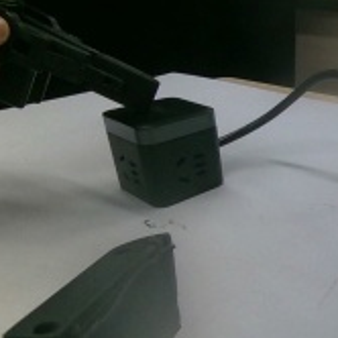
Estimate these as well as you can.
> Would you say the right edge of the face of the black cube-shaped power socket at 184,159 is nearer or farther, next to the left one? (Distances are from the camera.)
Farther
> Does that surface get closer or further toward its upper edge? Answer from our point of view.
Closer
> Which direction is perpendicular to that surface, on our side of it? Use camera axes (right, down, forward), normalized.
[0.46, 0.25, -0.85]
